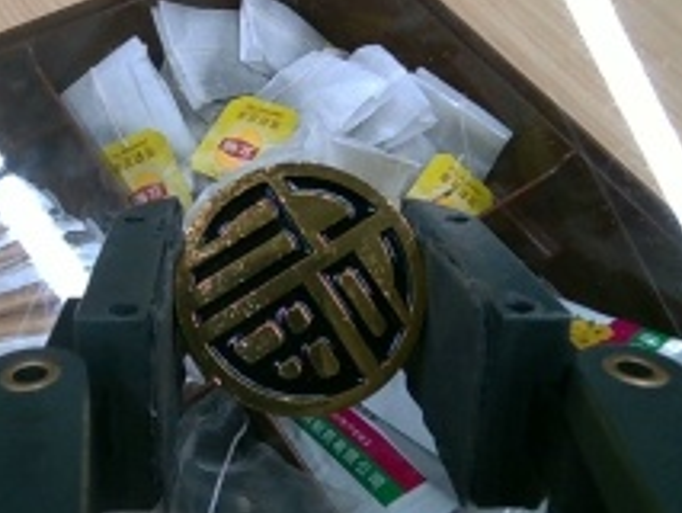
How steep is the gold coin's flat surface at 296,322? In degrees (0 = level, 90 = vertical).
12°
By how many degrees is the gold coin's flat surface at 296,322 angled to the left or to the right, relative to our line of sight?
Right by 2°
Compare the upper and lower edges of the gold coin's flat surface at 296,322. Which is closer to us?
Lower
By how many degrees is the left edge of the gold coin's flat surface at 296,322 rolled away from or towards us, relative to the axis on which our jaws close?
Away by 3°
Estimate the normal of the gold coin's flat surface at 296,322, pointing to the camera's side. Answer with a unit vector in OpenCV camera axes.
[0.09, -0.30, -0.95]
